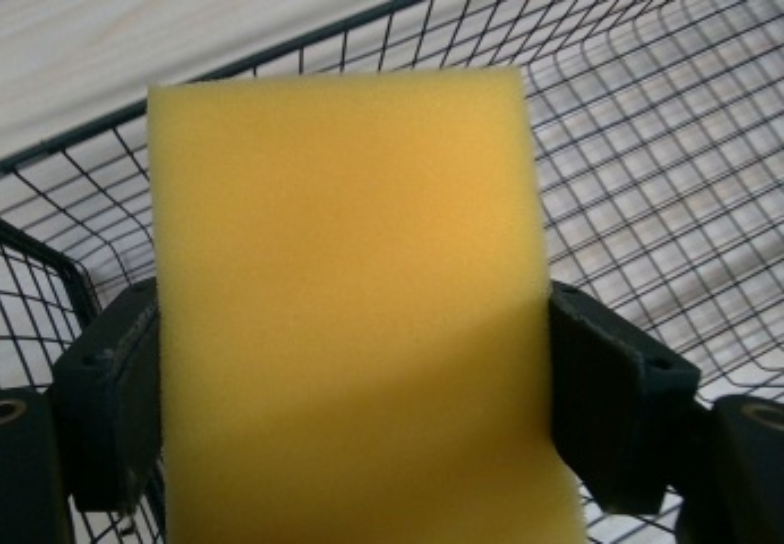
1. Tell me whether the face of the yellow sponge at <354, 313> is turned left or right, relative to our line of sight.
Right
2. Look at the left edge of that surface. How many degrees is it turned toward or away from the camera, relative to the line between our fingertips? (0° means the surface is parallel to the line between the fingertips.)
Toward by 3°
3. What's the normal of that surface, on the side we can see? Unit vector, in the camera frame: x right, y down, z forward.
[0.23, -0.05, -0.97]
